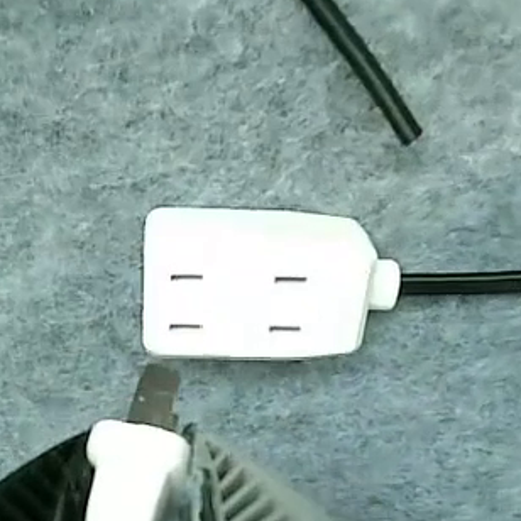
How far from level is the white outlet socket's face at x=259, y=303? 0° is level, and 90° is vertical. 5°.
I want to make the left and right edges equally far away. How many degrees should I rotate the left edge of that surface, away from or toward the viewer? Turn it away from the viewer by 7°.
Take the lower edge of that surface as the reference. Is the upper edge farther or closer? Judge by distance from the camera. Closer.
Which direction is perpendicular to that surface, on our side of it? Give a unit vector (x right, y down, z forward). (0.12, 0.33, -0.94)
